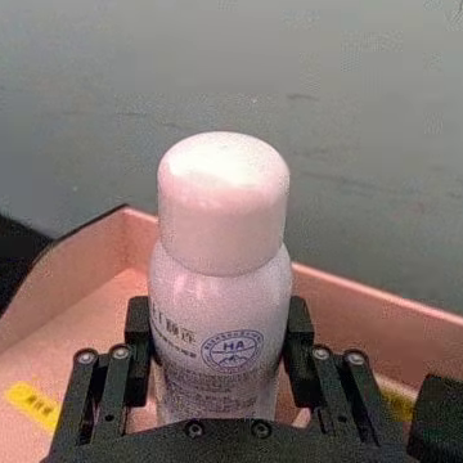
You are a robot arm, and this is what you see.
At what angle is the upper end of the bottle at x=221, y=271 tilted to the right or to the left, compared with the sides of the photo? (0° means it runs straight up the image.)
To the right by 1°.

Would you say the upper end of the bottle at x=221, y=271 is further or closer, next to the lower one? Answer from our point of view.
Closer.

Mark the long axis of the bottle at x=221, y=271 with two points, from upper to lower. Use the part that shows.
x=224, y=132 and x=217, y=427

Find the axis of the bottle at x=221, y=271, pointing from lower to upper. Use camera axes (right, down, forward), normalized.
[0.03, -0.87, -0.50]

